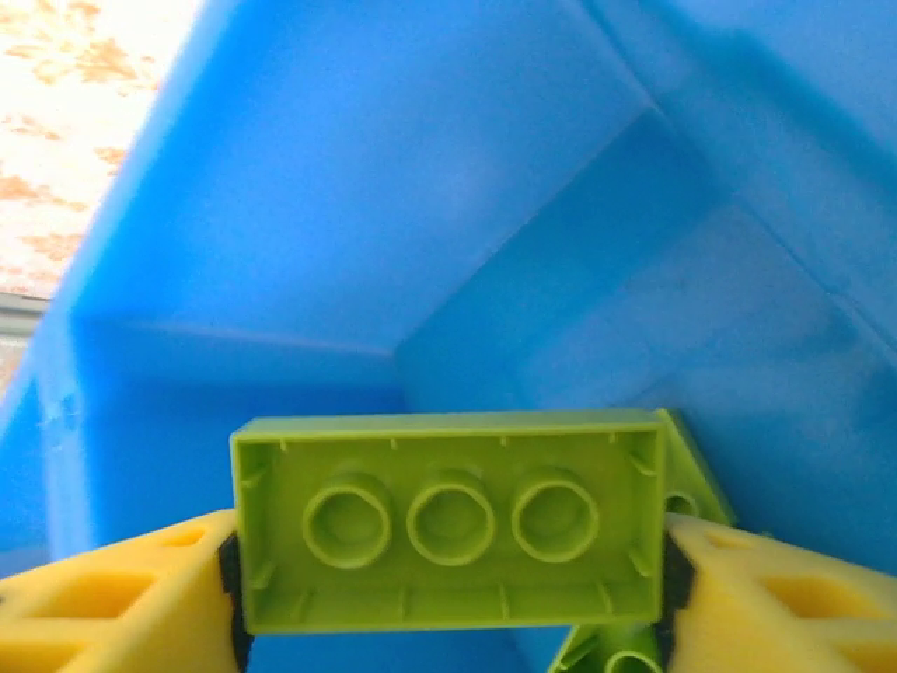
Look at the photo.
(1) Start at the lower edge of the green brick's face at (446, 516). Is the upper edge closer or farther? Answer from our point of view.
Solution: Closer.
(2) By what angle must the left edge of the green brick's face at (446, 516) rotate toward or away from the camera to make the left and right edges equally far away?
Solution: Turn it toward the camera by 1 degree.
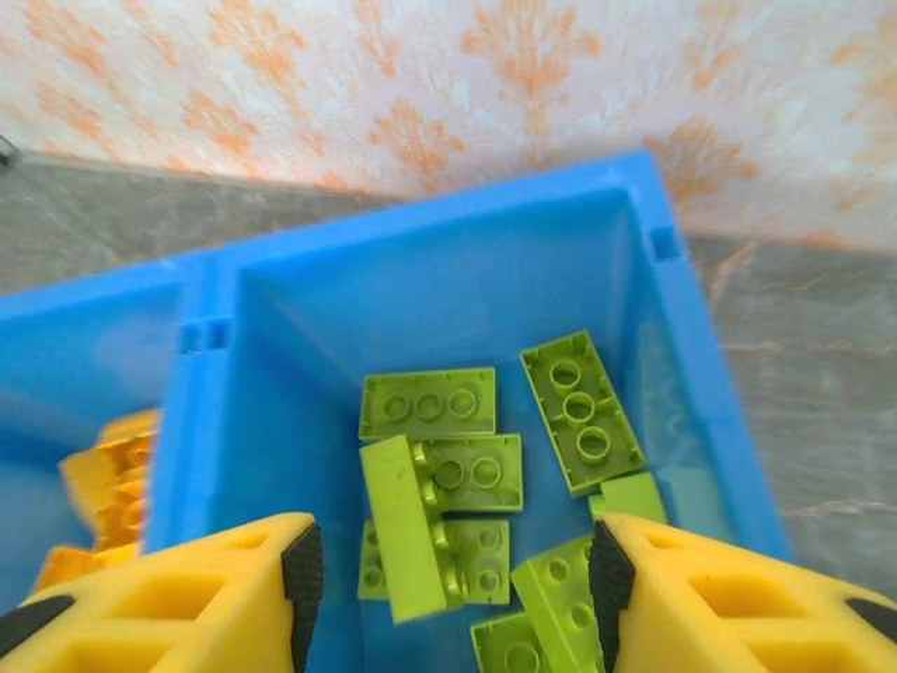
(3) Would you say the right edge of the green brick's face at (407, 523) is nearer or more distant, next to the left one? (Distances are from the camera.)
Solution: Nearer.
